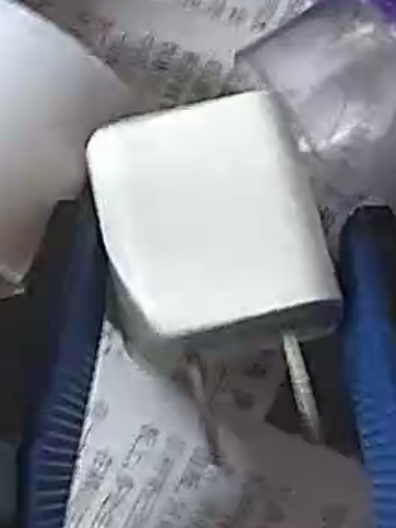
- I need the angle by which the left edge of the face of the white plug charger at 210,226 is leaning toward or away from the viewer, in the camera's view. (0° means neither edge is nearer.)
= 6 deg away.
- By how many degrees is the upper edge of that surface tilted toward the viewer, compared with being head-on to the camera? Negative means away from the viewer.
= -14
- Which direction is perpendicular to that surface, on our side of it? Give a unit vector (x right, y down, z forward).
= (-0.11, -0.21, -0.97)
